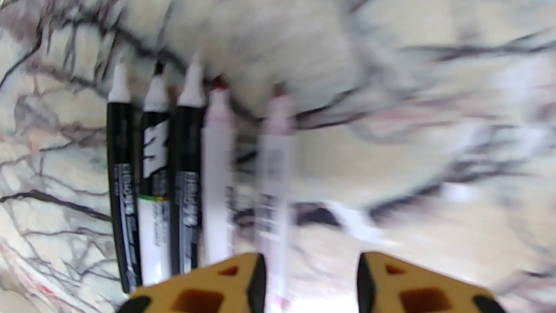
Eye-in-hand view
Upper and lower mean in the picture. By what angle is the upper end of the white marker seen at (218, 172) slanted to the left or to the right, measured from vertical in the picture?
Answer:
1 deg right
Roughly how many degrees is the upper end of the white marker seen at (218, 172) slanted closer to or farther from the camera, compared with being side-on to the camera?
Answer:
4 deg closer
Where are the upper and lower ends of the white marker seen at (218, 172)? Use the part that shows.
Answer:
(221, 77) and (219, 265)
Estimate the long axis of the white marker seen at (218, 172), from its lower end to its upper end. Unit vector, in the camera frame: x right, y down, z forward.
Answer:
[0.02, -1.00, -0.01]
